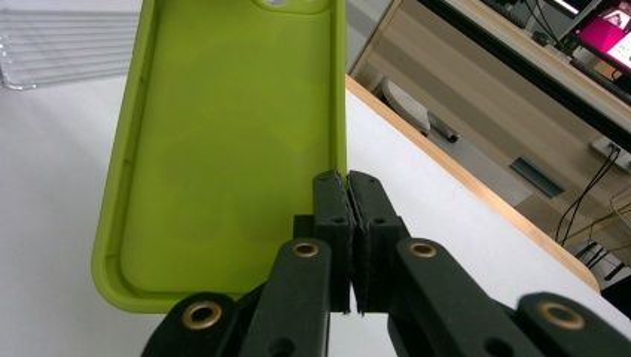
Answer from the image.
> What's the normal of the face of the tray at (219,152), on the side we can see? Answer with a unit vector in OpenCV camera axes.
x=0.07, y=-0.23, z=-0.97
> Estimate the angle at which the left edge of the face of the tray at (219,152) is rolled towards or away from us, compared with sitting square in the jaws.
3° towards.
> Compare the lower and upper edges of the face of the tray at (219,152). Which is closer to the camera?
Lower.
